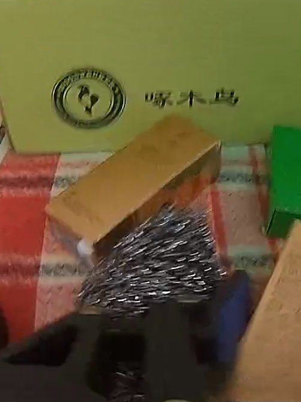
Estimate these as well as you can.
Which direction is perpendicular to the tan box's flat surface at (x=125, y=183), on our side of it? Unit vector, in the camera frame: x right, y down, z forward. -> x=-0.04, y=-0.67, z=-0.74
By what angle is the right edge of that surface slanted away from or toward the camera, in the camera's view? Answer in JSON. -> {"direction": "toward", "degrees": 6}
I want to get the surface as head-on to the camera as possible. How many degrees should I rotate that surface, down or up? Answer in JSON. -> {"turn": "down", "degrees": 45}
